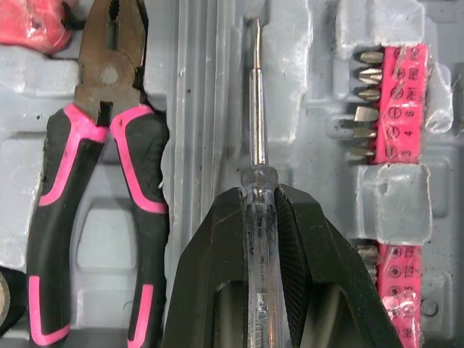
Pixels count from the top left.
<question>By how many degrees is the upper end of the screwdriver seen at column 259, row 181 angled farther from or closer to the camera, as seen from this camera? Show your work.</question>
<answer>Ends: upper column 253, row 19; lower column 265, row 347
Axis, lower to upper (right, down, forward): (-0.02, -0.98, 0.19)
Result: farther from the camera by 13 degrees</answer>
